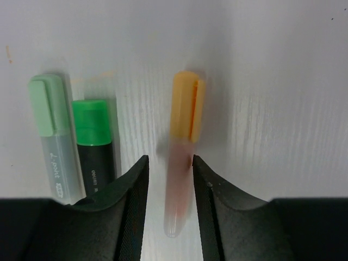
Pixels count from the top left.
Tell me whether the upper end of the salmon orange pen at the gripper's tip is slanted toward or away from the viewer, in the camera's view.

toward the viewer

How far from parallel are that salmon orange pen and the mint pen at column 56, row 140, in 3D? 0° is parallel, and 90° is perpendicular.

9°

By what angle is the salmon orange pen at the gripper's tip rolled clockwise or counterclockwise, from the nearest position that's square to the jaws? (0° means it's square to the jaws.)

6° clockwise

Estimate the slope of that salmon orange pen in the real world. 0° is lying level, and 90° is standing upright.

6°

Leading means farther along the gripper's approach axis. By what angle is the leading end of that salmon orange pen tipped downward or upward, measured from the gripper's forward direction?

61° upward

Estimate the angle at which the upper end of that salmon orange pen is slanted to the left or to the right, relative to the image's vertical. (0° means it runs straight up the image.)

6° to the right

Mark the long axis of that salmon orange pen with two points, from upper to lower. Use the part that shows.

column 190, row 71 and column 173, row 237

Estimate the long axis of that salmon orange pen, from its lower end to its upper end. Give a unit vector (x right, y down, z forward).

(0.08, -0.94, -0.34)

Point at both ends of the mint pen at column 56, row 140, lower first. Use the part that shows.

column 69, row 205 and column 43, row 74

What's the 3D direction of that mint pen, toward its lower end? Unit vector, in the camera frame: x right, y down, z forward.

(0.04, 0.97, 0.25)

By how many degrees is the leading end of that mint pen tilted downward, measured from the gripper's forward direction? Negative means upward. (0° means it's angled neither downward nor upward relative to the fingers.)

-55

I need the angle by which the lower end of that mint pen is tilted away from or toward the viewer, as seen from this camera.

15° away from the viewer

